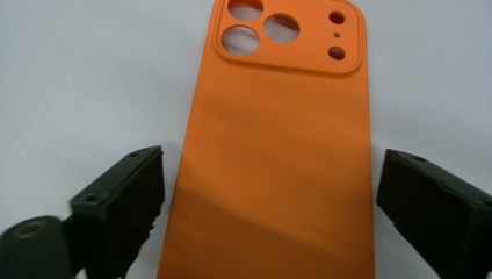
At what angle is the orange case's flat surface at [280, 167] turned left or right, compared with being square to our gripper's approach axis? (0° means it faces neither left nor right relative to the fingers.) Right by 3 deg.
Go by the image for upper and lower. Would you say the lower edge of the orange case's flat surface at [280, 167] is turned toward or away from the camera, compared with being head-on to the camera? Toward.
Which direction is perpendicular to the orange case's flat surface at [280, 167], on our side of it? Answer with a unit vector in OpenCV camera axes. x=0.05, y=-0.28, z=-0.96
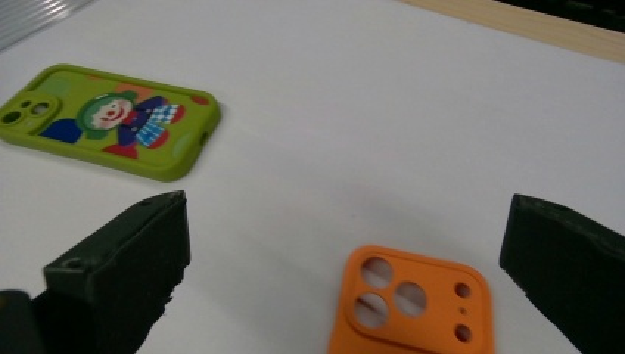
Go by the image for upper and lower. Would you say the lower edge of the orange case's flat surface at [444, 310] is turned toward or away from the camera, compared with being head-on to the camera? Toward.
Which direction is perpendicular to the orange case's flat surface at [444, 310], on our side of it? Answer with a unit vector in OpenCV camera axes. x=0.00, y=-0.55, z=-0.83
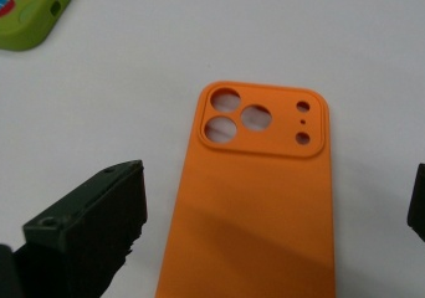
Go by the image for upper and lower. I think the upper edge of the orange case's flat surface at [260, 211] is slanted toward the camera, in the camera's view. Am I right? No.
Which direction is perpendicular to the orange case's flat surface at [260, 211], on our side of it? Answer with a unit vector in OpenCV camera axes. x=-0.10, y=-0.42, z=-0.90
